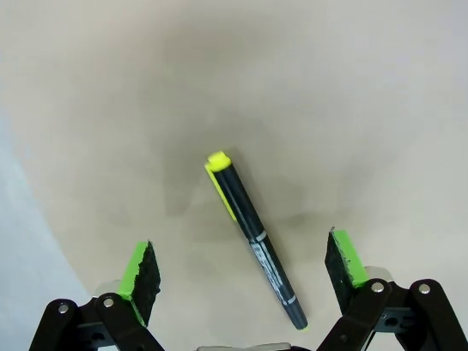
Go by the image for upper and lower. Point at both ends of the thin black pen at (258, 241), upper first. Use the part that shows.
(214, 154) and (304, 328)
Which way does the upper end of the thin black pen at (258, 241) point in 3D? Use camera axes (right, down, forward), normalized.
(-0.42, -0.84, -0.34)
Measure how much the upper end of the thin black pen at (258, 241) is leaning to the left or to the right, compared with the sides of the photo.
left by 27°
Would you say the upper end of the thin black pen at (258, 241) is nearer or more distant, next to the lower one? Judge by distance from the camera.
nearer
